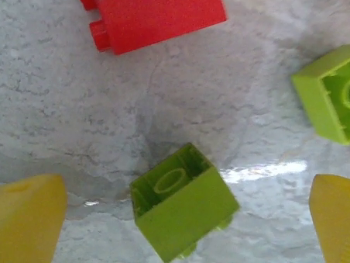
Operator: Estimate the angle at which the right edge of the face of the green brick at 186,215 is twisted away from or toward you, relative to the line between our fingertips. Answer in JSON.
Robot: {"direction": "away", "degrees": 11}
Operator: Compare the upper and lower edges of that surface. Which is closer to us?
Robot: Upper.
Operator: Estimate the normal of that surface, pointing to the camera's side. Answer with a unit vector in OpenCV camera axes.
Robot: [0.15, 0.12, -0.98]
